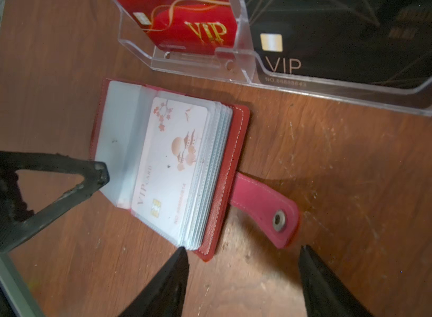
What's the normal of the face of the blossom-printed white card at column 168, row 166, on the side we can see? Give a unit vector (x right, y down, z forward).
[-0.55, -0.03, -0.83]
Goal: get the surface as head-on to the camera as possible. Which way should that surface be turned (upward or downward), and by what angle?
0°
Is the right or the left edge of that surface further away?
the left edge
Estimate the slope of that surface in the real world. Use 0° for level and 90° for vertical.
2°
